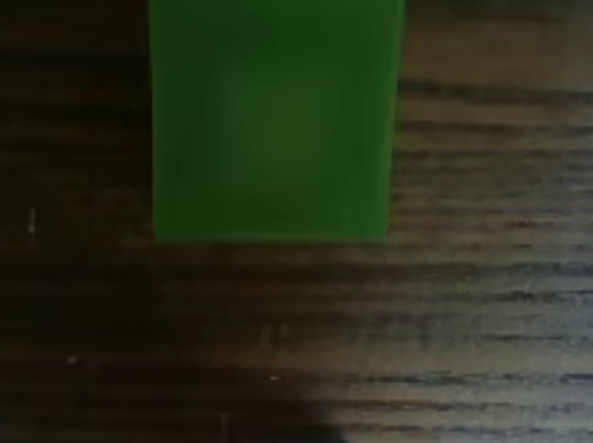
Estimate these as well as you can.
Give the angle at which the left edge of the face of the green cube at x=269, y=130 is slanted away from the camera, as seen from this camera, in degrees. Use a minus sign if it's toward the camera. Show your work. Normal (right, down, forward): x=0.05, y=0.14, z=-0.99
Result: -2
